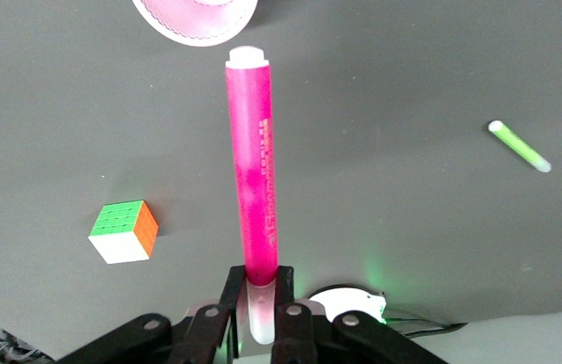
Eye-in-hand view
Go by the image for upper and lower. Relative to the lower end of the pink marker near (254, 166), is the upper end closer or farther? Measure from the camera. closer
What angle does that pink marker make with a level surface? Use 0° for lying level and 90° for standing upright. 15 deg
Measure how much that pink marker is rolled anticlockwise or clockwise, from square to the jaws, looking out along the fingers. 1 deg anticlockwise
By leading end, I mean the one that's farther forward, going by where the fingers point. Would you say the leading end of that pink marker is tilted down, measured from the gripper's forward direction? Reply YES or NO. YES
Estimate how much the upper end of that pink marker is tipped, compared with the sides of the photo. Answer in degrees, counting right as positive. -4
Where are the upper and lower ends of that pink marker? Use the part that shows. (246, 46) and (263, 285)
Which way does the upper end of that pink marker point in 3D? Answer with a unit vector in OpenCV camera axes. [-0.04, -0.90, -0.43]
